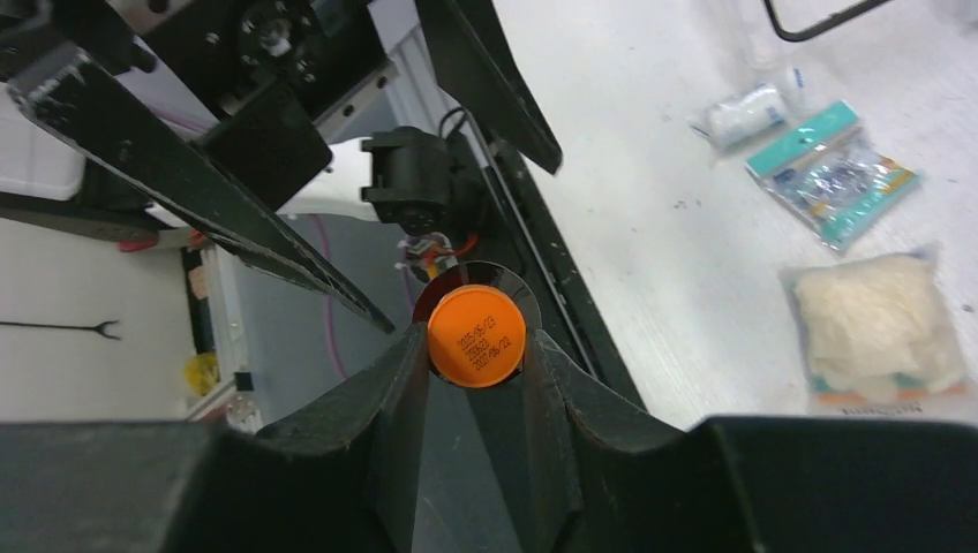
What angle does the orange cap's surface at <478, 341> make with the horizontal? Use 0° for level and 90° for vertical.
39 degrees

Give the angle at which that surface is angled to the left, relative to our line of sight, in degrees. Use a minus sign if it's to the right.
-1

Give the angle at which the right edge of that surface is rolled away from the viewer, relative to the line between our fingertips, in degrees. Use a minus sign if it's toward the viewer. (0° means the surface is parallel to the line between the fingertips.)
1

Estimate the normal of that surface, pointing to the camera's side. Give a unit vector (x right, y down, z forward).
x=0.03, y=0.01, z=-1.00

